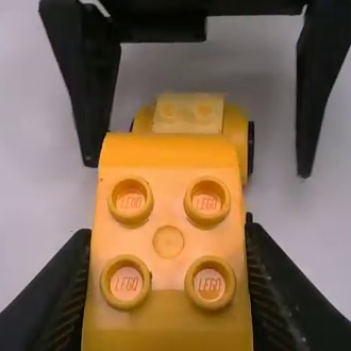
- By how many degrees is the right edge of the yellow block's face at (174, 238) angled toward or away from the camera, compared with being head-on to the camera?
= 2° toward
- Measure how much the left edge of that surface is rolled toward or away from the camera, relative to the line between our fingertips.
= 2° away
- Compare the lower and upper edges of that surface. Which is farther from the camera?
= Upper
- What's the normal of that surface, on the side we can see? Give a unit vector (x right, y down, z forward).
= x=-0.03, y=-0.35, z=-0.93
